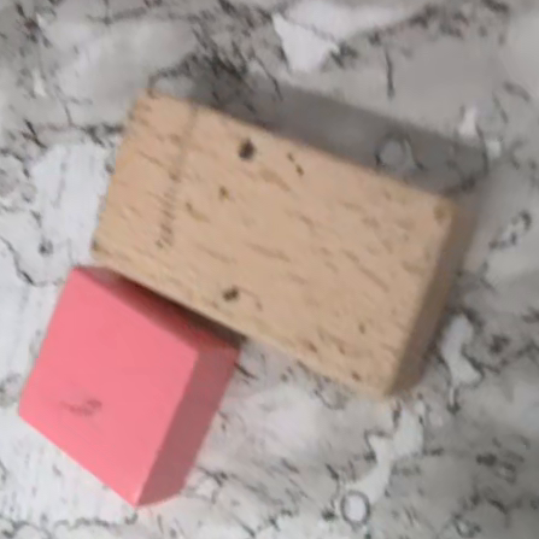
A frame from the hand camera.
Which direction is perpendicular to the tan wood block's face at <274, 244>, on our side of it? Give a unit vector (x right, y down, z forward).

[-0.46, -0.07, -0.89]

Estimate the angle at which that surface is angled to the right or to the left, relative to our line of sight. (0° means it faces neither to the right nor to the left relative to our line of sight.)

27° to the left

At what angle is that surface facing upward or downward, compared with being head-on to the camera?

6° upward

